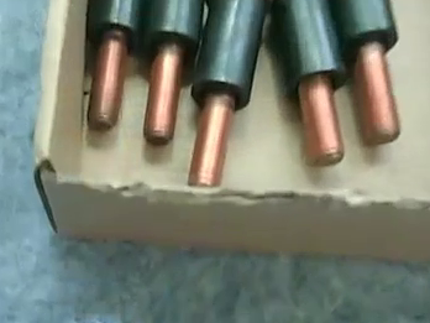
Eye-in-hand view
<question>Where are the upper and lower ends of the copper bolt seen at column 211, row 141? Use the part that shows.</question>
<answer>column 222, row 93 and column 200, row 187</answer>
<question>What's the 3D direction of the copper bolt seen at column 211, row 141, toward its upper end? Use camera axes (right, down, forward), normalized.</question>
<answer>(0.19, -0.92, 0.35)</answer>
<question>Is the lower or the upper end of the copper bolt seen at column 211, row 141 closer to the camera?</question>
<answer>Lower.</answer>
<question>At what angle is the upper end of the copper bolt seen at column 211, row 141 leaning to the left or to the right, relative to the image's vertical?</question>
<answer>13° right.</answer>
